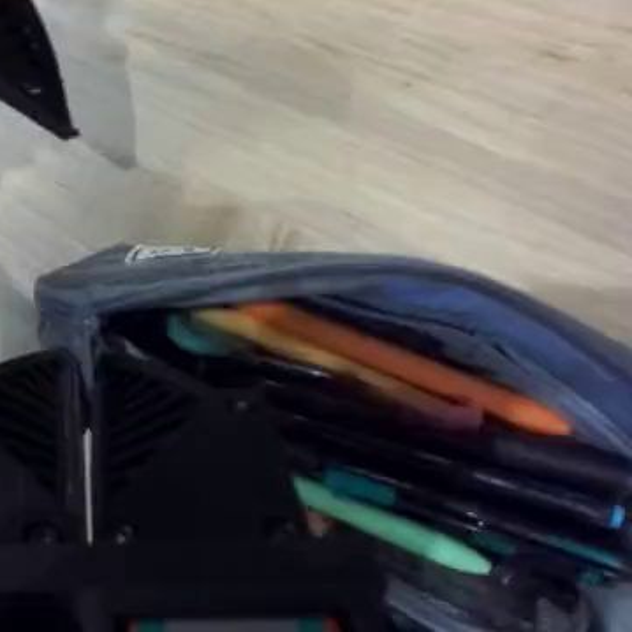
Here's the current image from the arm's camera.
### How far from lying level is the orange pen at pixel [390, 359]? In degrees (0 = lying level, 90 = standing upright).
0°

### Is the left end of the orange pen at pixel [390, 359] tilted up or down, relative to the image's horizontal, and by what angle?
up by 22°

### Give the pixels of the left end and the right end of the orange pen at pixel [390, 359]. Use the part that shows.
[242, 301] and [571, 430]

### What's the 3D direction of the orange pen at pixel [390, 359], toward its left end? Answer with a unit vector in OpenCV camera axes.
x=-0.92, y=-0.38, z=0.07

